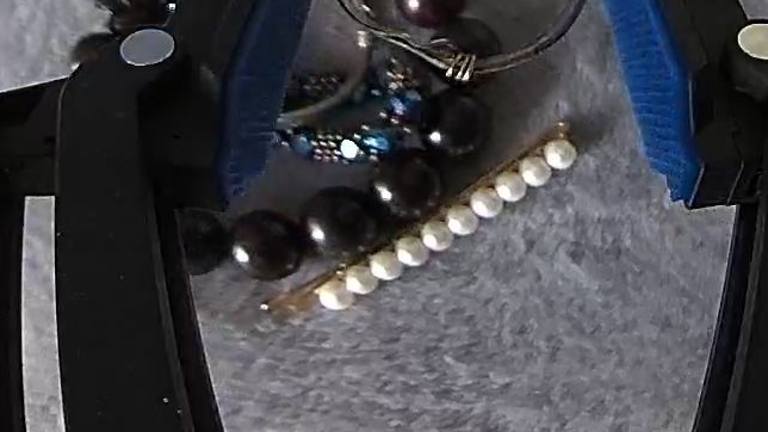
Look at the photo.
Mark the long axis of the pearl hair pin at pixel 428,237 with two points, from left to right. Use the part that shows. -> 271,323 and 576,135
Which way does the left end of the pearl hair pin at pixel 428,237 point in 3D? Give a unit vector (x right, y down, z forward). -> x=-0.83, y=0.55, z=0.09
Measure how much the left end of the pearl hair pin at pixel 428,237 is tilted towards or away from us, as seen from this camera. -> 3 degrees away from us
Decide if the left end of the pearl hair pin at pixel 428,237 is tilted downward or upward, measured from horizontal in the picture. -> downward
